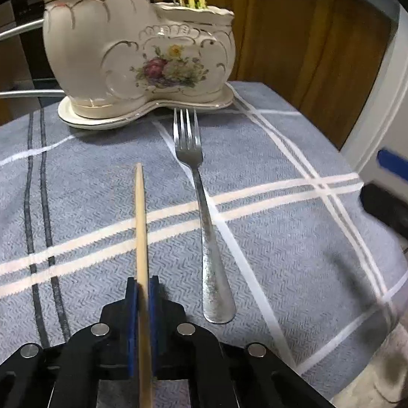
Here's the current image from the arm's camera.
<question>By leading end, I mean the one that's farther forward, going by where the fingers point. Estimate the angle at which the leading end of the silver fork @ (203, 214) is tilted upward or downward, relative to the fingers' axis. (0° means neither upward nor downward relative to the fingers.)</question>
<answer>upward by 45°</answer>
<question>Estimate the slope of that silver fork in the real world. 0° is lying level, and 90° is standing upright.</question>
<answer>0°</answer>
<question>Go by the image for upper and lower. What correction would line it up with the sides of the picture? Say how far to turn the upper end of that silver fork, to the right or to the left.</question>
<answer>turn it to the right by 11°</answer>
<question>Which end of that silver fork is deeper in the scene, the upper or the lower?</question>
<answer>the upper end</answer>
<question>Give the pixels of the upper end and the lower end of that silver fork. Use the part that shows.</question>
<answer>(177, 107) and (220, 323)</answer>
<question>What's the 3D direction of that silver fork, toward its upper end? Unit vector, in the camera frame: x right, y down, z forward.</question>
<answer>x=-0.17, y=-0.81, z=0.56</answer>
